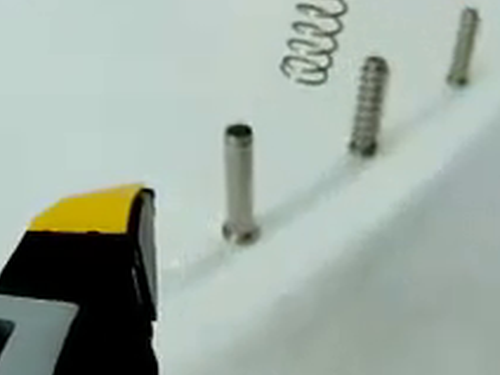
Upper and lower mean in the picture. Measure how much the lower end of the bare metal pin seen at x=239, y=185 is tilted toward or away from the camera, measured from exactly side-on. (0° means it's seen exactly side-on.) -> 43 degrees away
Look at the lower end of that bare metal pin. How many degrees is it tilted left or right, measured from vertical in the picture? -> 2 degrees right
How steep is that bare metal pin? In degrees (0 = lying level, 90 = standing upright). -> 88 degrees
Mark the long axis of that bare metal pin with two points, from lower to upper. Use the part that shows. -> x=242, y=244 and x=237, y=126
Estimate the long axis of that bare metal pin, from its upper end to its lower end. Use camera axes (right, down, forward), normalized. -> [0.01, 0.74, 0.68]
